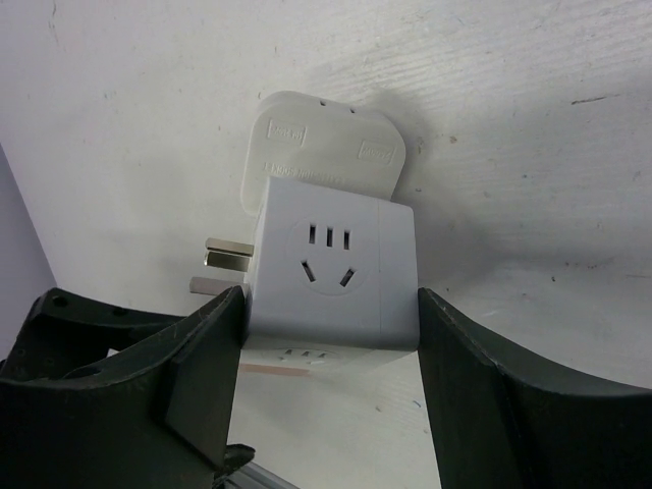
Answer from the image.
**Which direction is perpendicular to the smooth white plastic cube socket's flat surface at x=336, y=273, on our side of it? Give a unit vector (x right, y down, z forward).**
x=0.27, y=-0.46, z=-0.85

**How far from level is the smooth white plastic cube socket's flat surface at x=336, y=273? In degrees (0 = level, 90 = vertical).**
73°

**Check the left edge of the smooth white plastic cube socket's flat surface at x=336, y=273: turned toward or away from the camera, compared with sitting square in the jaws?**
toward the camera

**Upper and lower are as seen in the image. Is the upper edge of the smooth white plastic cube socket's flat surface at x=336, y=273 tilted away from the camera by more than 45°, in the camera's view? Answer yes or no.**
no

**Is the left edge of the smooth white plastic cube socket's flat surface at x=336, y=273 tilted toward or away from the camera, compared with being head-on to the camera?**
toward the camera

